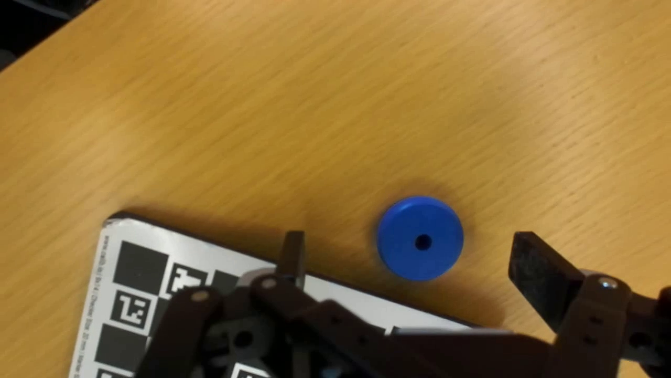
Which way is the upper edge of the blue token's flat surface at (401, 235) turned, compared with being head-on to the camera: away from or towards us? Towards.
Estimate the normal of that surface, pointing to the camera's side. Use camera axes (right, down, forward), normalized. x=0.00, y=0.23, z=-0.97
